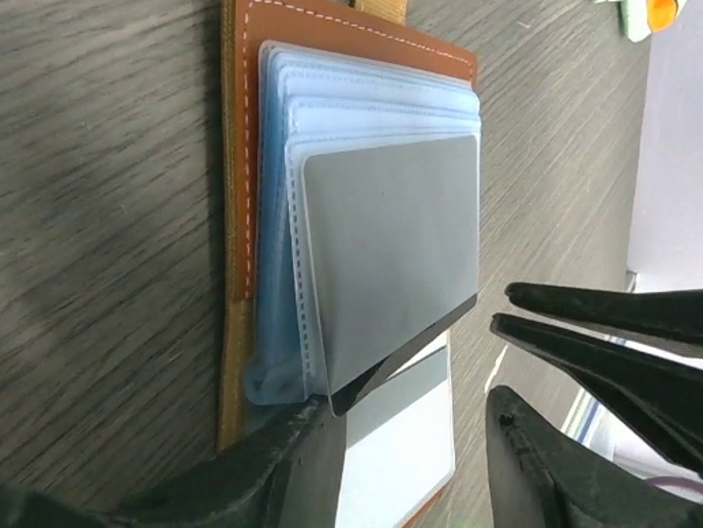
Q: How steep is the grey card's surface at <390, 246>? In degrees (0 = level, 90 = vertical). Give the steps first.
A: Normal (right, down, forward): x=0.83, y=0.11, z=-0.55
Up: x=0.80, y=0.18, z=-0.57
Result: 4°
